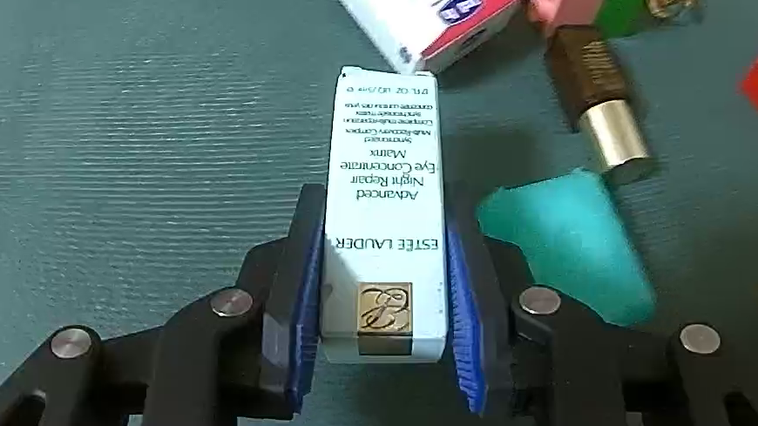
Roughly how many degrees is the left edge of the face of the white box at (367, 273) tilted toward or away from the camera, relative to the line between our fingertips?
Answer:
1 degree toward
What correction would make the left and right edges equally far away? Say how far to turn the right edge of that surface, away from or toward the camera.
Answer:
0 degrees
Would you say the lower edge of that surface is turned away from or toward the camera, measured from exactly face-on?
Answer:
toward
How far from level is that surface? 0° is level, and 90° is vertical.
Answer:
8 degrees
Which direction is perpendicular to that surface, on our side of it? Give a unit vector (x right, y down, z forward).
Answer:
[0.03, -0.33, -0.94]
